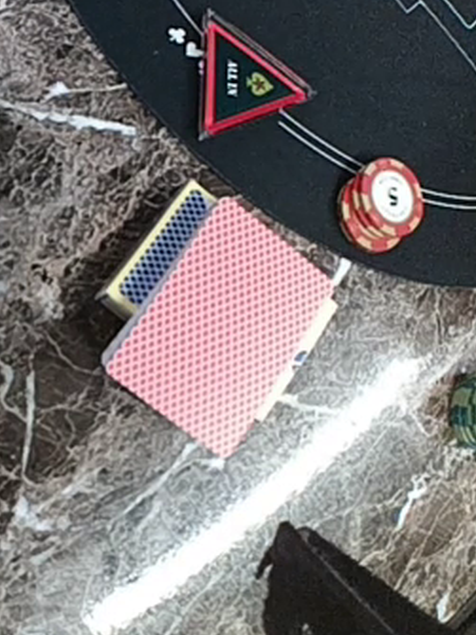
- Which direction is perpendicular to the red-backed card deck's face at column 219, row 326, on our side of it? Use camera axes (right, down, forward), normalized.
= x=0.39, y=-0.06, z=-0.92
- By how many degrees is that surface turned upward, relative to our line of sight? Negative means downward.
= 3
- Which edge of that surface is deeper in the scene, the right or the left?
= The right edge.
